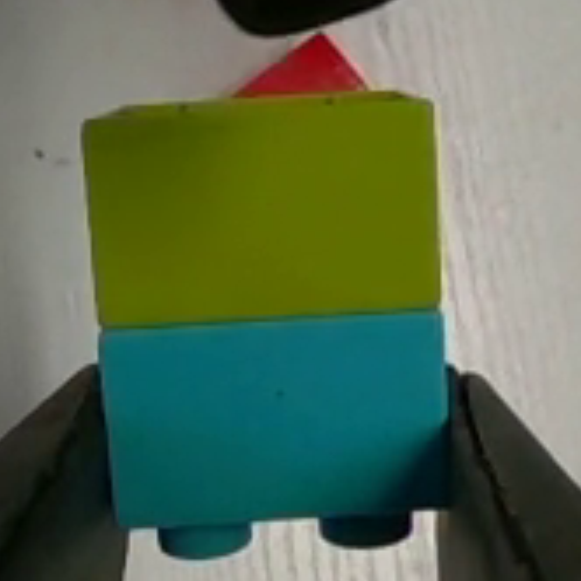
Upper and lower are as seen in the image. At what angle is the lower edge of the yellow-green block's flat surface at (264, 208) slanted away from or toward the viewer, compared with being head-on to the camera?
Away by 5°
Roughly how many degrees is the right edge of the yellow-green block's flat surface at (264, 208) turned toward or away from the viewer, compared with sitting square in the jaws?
Away by 1°
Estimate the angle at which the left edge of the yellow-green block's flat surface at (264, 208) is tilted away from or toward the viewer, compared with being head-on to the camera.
Away by 3°
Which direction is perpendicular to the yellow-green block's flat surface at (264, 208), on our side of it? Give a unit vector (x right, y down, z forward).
(-0.03, 0.15, -0.99)
